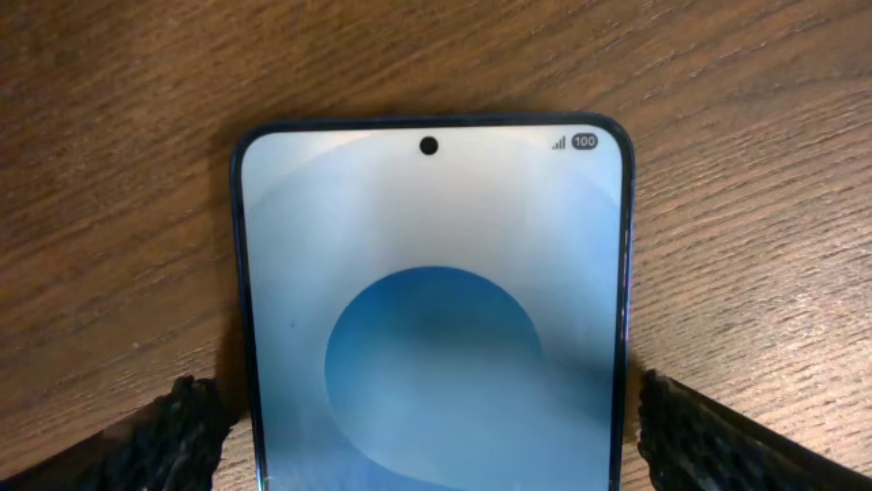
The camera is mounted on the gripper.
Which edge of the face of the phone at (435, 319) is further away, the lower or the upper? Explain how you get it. Normal (right, down, forward): x=-0.02, y=0.13, z=-0.99
Result: Lower.
